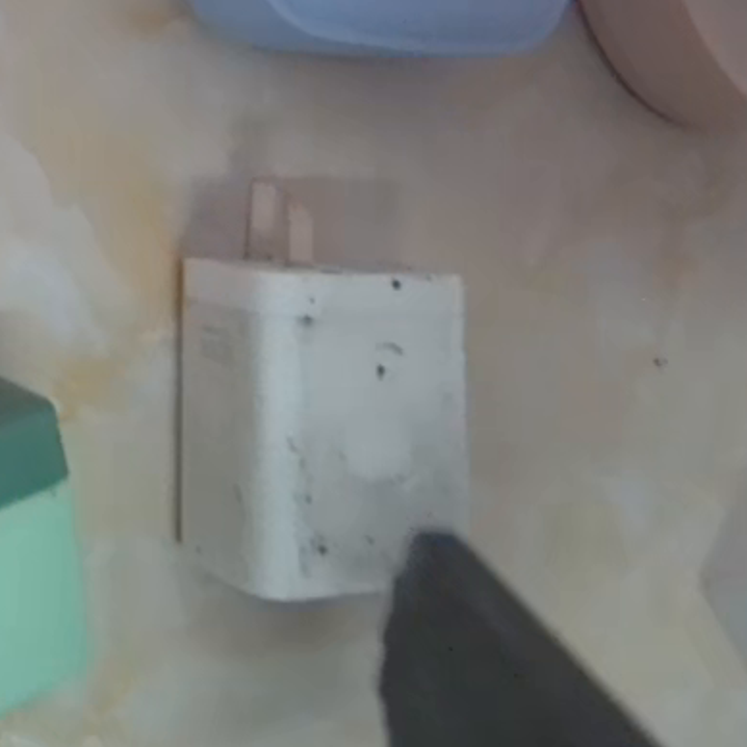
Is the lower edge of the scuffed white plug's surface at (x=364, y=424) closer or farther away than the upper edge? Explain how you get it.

Normal (right, down, forward): (0.67, 0.13, -0.73)
Result: farther away

